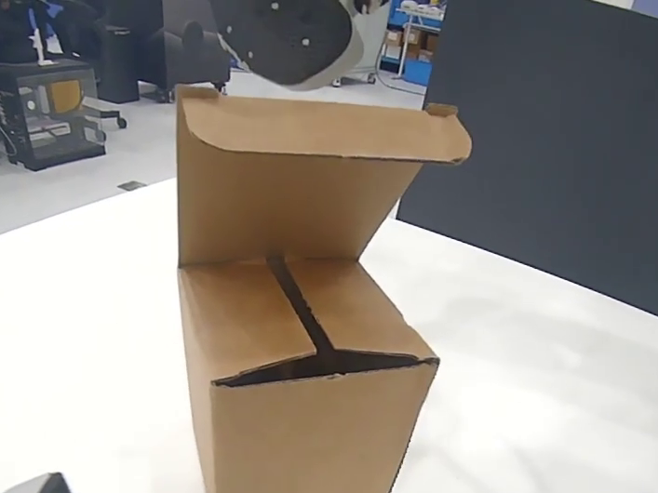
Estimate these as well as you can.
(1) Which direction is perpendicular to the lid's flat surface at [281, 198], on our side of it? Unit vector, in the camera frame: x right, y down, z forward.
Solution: x=0.19, y=0.85, z=-0.48
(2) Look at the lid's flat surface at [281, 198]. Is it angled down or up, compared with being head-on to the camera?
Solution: down
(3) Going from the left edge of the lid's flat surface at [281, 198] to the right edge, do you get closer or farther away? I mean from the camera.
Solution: farther away
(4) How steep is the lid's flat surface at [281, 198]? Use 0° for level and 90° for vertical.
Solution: 54°
